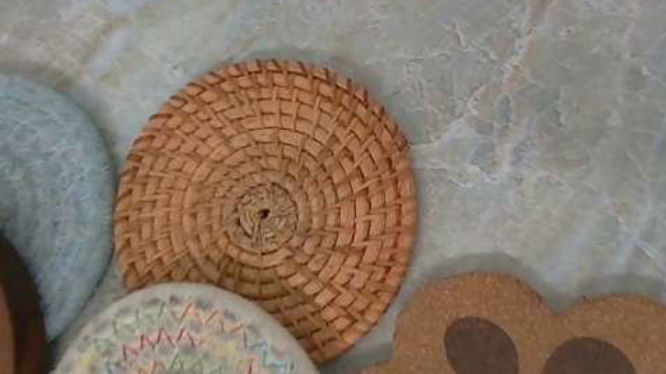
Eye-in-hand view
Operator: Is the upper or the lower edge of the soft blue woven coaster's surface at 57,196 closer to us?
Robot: lower
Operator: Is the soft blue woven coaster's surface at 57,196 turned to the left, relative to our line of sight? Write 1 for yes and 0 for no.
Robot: 1
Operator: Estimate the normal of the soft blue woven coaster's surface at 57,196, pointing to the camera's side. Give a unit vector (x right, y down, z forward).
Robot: [-0.30, -0.17, -0.94]
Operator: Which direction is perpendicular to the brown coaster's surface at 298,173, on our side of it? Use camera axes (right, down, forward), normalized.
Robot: [-0.32, -0.14, -0.93]
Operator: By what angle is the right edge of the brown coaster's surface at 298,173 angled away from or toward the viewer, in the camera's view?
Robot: toward by 23 deg
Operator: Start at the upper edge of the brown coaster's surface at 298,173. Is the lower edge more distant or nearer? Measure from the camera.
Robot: nearer
